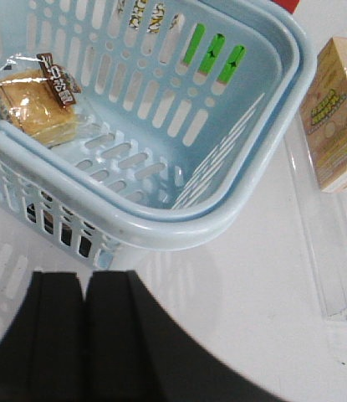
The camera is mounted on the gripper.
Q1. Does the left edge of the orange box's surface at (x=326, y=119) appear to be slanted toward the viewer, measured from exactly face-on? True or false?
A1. false

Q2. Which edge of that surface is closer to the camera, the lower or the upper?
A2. the lower edge

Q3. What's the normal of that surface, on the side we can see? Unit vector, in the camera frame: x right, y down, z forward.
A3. x=-0.95, y=-0.10, z=-0.30

